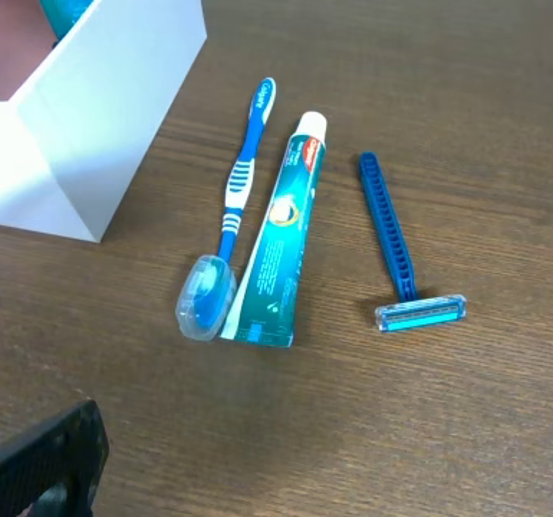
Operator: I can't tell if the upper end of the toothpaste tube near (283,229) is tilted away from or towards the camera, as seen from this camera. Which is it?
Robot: Away
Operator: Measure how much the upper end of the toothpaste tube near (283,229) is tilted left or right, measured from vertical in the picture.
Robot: 16° right
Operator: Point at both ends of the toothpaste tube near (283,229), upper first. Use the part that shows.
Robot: (316,112) and (251,345)
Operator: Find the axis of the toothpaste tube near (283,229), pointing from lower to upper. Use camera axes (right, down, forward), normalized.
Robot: (0.24, -0.88, 0.41)
